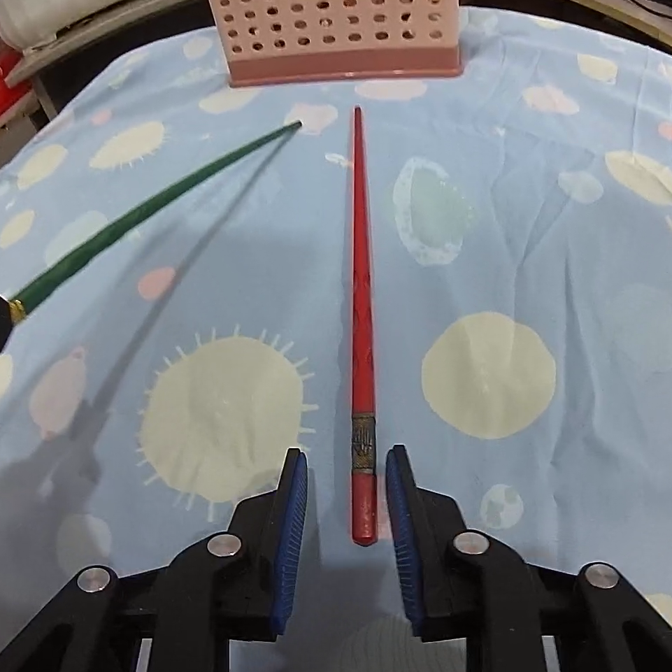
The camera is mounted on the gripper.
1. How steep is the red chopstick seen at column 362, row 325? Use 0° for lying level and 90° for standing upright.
1°
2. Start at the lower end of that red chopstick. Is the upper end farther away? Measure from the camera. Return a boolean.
true
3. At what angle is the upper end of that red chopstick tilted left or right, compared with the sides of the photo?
left by 1°
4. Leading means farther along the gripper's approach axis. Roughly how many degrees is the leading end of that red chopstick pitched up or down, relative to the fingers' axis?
up by 44°
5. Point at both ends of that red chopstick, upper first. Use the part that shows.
column 357, row 106 and column 364, row 545
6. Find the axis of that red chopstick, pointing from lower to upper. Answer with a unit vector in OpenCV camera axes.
x=0.02, y=-0.83, z=0.56
